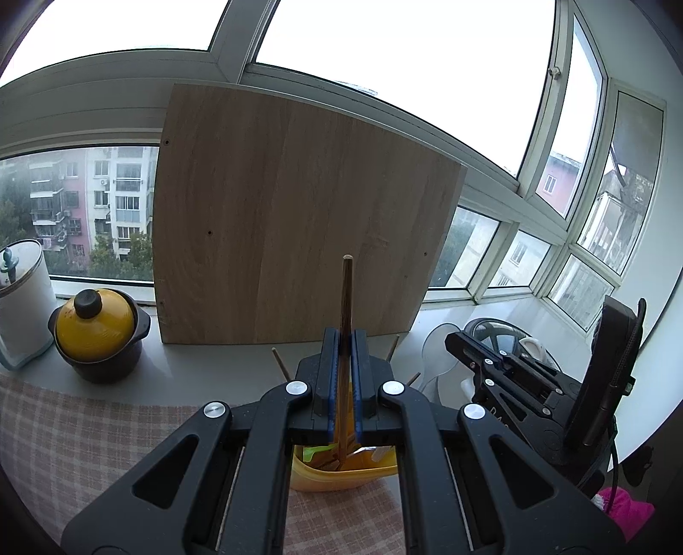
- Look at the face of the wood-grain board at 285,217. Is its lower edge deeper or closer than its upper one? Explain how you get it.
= Normal (right, down, forward): x=0.41, y=0.45, z=-0.79
Result: deeper
